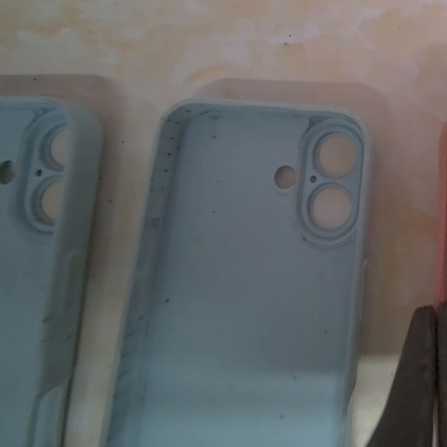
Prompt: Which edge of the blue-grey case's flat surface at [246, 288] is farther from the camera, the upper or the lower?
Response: lower

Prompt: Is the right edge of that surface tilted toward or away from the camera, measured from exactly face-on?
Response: toward

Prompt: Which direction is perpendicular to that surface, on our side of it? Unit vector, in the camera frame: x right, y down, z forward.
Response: x=-0.50, y=0.07, z=-0.86

